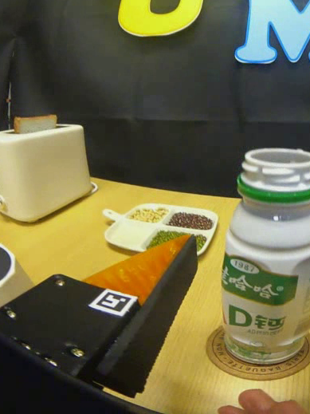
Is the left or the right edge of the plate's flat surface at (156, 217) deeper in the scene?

left

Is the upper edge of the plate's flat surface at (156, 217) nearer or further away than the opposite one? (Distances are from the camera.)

further away

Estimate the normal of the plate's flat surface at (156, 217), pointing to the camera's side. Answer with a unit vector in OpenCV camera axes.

(-0.07, -0.89, -0.45)

